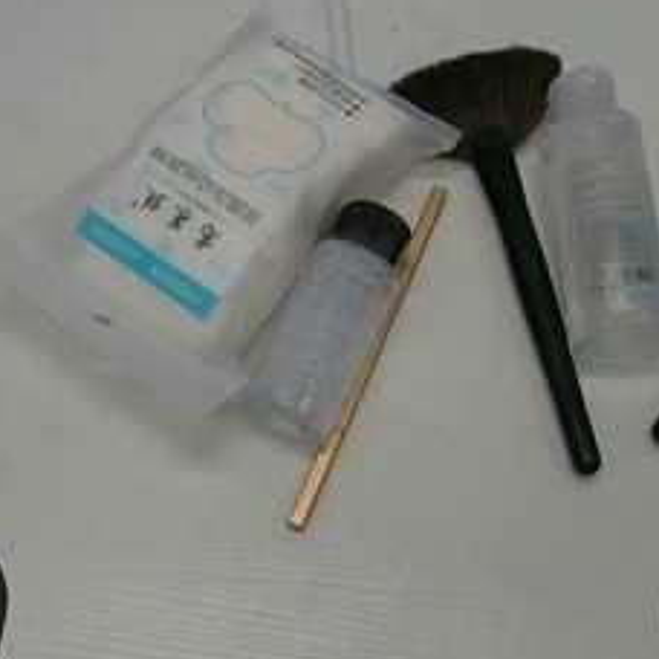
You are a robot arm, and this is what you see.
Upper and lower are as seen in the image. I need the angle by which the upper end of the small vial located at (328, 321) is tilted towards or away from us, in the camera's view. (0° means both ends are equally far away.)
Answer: away from us by 23 degrees
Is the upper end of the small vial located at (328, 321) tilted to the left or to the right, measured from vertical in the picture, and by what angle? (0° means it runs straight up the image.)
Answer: to the right by 25 degrees
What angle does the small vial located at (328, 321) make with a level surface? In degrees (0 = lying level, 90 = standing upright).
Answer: 1 degree
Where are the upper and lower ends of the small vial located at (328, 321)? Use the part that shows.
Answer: (382, 208) and (275, 434)
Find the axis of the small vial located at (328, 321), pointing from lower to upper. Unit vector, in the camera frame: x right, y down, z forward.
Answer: (0.40, -0.84, 0.38)
